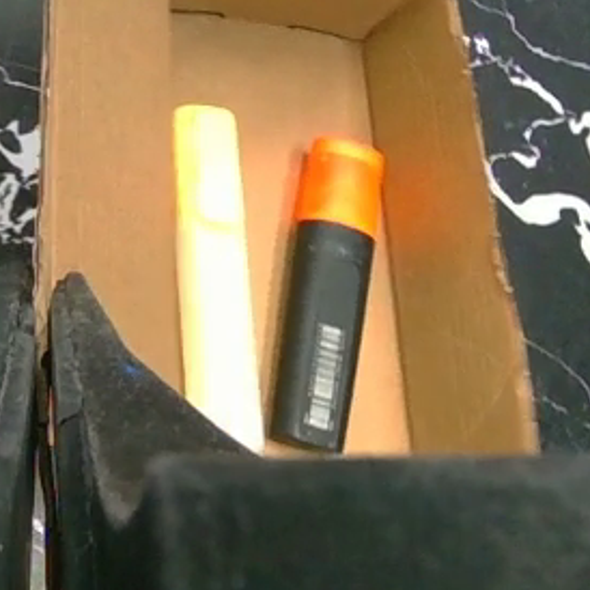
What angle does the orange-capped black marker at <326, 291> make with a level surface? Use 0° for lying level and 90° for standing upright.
1°
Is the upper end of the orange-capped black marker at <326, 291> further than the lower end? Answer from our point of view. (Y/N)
Y
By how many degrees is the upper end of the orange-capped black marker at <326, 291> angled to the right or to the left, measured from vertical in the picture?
to the right by 7°
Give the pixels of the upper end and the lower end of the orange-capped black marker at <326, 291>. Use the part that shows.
<345, 140> and <306, 447>
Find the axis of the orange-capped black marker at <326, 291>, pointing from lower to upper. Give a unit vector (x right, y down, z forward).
[0.14, -0.95, 0.29]
